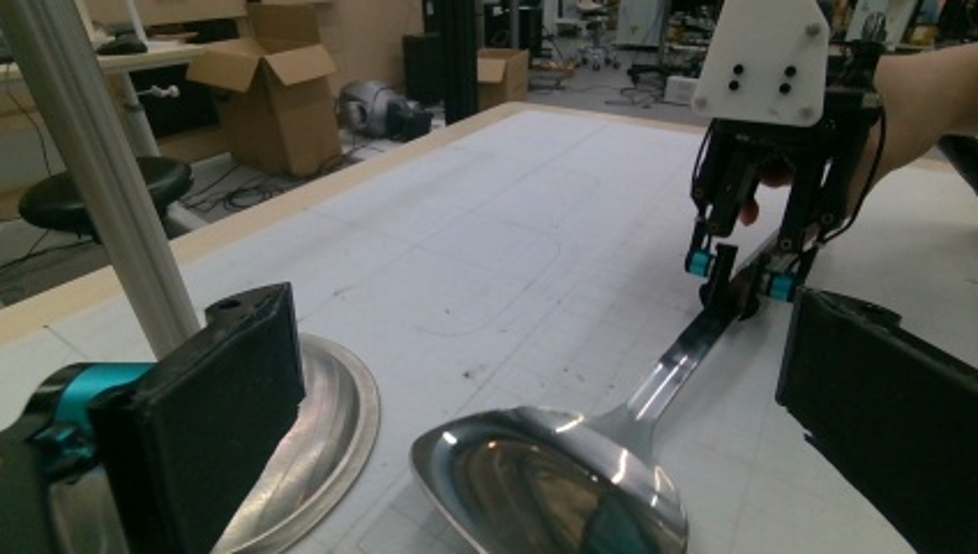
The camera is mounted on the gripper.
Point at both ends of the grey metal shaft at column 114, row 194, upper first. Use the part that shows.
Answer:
column 30, row 0 and column 178, row 350
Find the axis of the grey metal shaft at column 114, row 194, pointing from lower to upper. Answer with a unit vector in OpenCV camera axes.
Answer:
x=-0.03, y=-0.87, z=-0.49
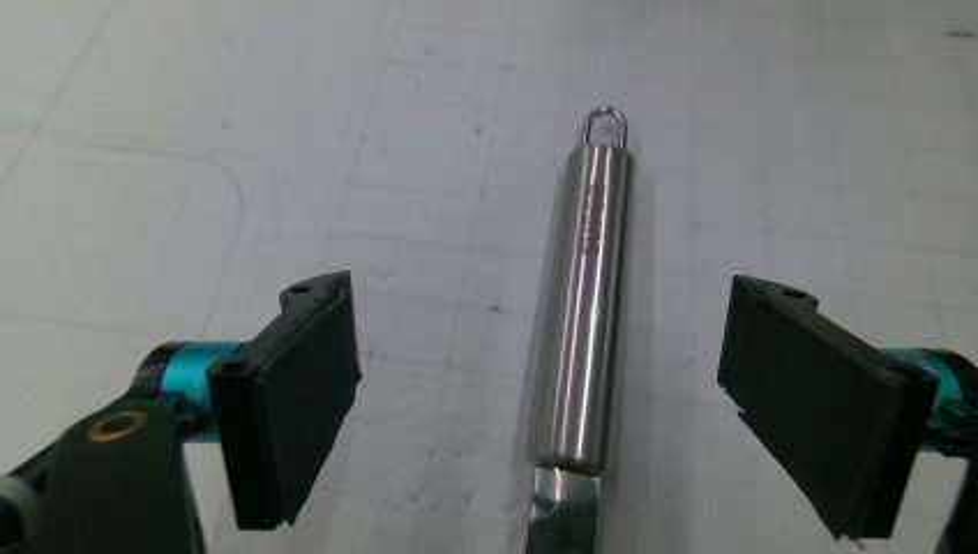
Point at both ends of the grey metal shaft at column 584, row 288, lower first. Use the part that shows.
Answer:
column 564, row 470 and column 602, row 107
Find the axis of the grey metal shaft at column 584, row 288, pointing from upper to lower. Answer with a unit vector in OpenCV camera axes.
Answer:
x=-0.17, y=0.91, z=-0.38
